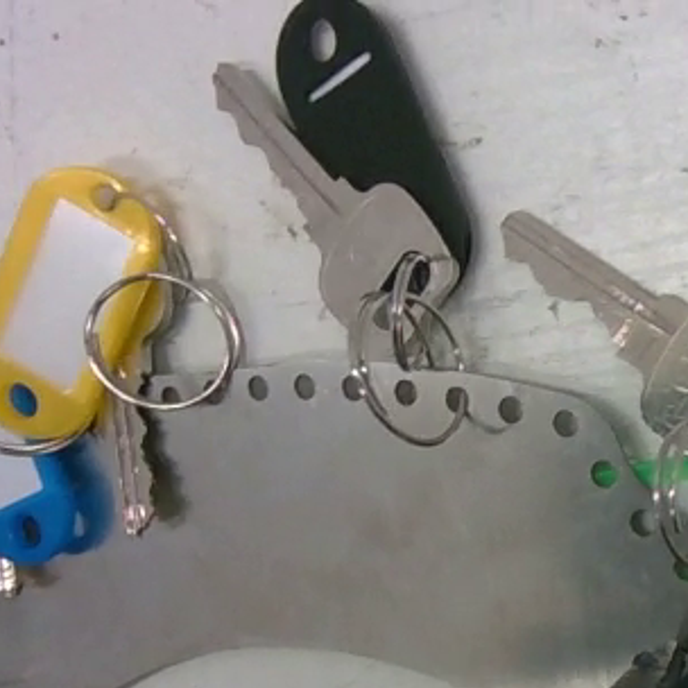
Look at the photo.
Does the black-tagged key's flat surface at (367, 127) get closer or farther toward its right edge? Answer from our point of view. closer
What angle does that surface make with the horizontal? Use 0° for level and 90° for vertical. 3 degrees
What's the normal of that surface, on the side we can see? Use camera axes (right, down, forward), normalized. [-0.62, 0.07, -0.78]
